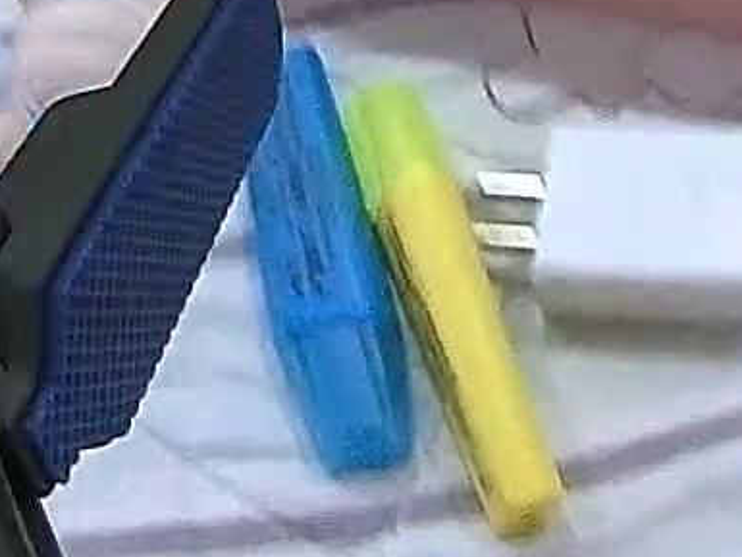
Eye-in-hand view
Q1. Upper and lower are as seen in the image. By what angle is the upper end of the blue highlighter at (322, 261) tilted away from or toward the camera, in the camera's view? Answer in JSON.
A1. {"direction": "away", "degrees": 28}

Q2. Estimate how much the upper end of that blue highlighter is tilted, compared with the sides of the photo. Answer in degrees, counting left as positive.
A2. 10

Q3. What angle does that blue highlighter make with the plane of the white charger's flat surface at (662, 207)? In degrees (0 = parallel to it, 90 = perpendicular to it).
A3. 0°

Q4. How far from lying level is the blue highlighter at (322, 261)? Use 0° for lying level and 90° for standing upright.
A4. 1°

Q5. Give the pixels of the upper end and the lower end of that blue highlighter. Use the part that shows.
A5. (287, 43) and (366, 474)

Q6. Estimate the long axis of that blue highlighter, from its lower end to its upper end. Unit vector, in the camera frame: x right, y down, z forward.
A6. (-0.16, -0.88, 0.44)

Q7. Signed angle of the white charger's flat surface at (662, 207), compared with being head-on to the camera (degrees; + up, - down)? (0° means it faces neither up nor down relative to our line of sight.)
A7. 28

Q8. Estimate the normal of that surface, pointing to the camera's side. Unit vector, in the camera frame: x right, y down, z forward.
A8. (-0.22, -0.41, -0.88)

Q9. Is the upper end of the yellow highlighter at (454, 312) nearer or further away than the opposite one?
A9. further away

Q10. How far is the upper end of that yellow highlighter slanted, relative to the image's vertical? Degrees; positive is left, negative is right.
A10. 19

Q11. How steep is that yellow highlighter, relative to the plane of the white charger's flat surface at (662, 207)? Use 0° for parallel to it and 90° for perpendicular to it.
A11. 1°

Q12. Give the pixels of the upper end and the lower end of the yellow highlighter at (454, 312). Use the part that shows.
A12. (379, 82) and (539, 535)

